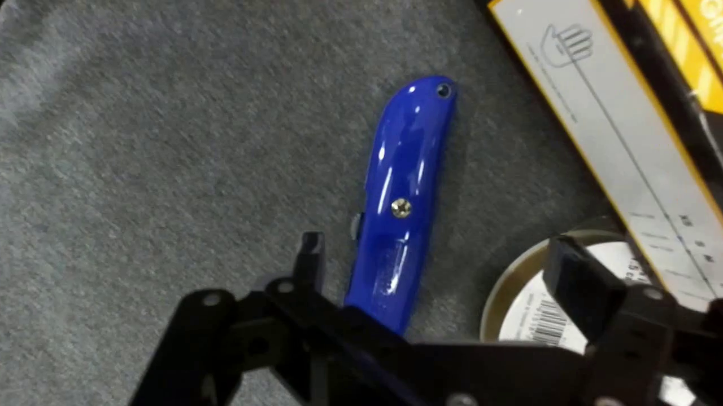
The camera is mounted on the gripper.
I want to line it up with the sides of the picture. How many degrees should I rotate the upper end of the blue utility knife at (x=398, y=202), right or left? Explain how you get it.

Ends: upper (x=420, y=72); lower (x=377, y=330)
Result: turn it left by 9 degrees

